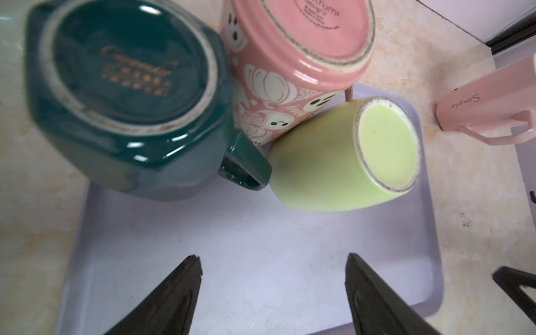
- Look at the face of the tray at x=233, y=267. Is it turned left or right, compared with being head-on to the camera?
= right
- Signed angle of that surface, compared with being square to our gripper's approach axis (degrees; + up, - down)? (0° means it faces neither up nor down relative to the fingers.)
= 38
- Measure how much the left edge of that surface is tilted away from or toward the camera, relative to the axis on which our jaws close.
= 22° toward
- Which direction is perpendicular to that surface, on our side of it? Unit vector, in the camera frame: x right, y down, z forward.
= x=0.37, y=-0.14, z=-0.92
